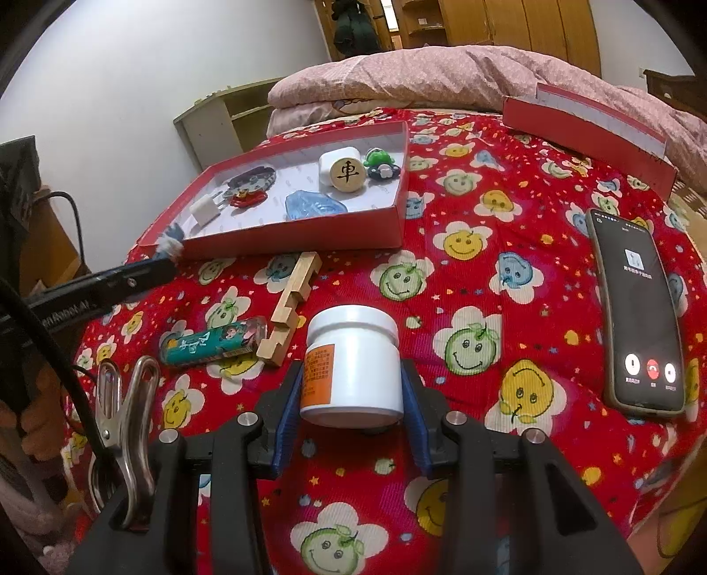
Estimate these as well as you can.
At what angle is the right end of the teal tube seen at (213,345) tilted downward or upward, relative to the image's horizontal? upward by 14°
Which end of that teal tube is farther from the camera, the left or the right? the left end
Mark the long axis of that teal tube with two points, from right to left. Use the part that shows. (268,331) and (159,357)
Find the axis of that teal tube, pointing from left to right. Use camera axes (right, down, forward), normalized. x=0.96, y=-0.26, z=-0.08
